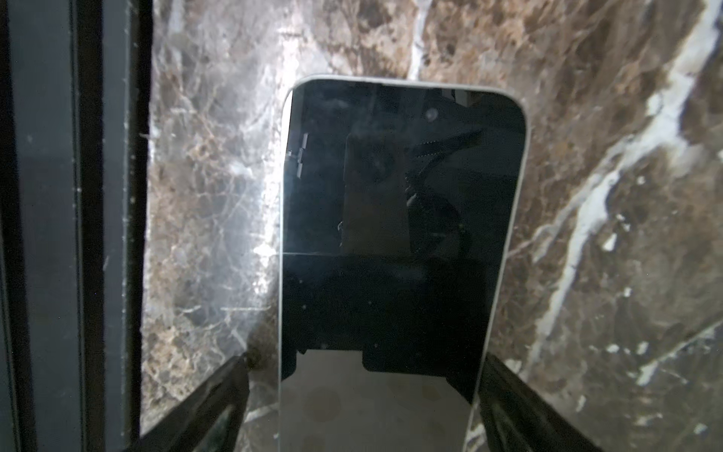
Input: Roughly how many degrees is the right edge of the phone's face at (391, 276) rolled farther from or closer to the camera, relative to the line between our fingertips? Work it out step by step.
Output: Normal (right, down, forward): [-0.01, 0.22, -0.97]
Line between the fingertips: [1.00, 0.00, 0.01]
Result: closer to the camera by 1 degree
